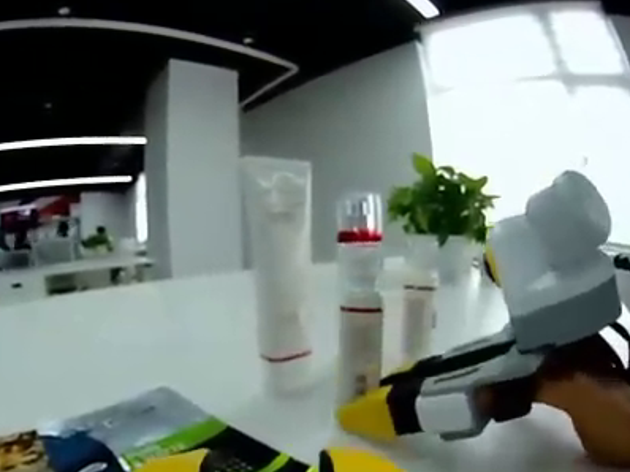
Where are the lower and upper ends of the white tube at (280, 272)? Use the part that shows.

(285, 390) and (273, 155)

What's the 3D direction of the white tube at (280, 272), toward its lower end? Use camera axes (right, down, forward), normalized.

(0.05, 1.00, -0.02)

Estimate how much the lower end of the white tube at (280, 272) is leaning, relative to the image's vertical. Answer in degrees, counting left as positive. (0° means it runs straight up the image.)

-3

